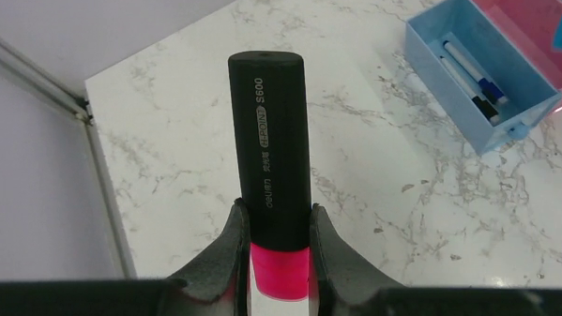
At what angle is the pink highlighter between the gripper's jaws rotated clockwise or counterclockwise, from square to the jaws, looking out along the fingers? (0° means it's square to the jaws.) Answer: Counterclockwise by 1°
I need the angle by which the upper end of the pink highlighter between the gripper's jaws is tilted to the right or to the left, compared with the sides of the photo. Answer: To the left by 3°
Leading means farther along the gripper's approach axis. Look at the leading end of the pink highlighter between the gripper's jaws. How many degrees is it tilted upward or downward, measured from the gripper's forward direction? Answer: Upward by 66°
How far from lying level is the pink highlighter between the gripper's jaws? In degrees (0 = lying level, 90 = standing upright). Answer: 46°
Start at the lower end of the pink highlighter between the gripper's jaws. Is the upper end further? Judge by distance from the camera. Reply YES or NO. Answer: NO
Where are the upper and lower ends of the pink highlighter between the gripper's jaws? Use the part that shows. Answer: 267,50 and 278,301
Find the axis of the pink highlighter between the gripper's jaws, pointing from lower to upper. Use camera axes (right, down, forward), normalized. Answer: (-0.03, -0.91, -0.41)
